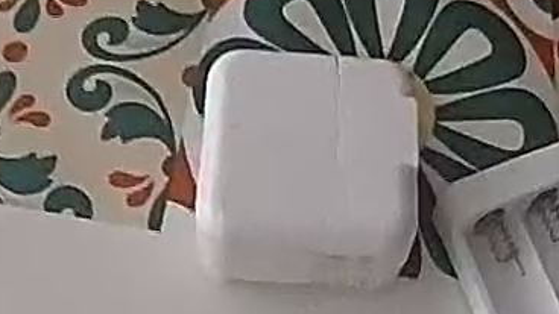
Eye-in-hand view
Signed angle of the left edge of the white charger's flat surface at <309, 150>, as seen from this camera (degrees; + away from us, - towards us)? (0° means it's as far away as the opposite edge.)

-3

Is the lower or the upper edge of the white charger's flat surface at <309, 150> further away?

upper

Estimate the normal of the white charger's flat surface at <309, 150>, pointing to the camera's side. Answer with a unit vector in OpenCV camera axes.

x=0.02, y=-0.43, z=-0.90

